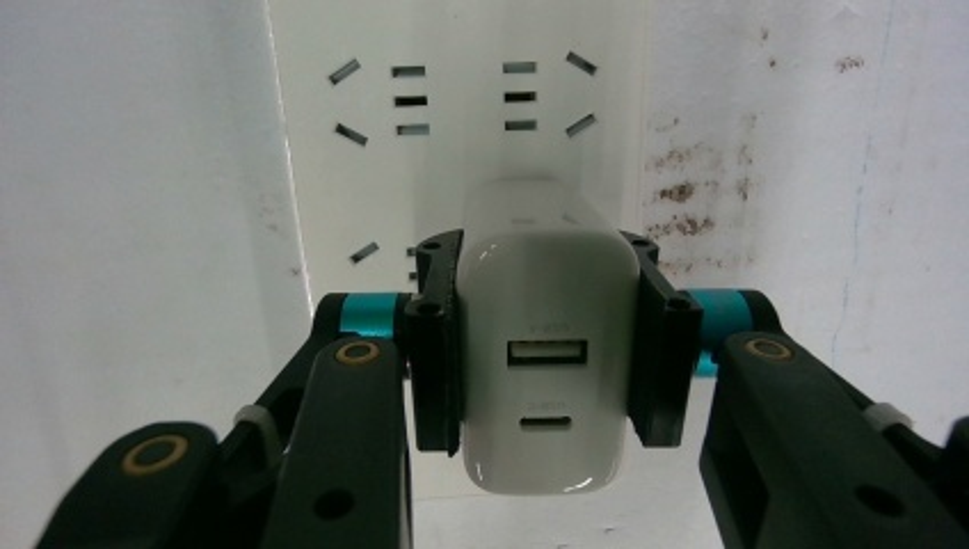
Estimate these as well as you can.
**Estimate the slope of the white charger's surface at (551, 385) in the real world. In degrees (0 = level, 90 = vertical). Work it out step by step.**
Normal (right, down, forward): [0.03, 0.30, -0.95]
Up: [0.06, 0.30, -0.95]
Result: 2 degrees

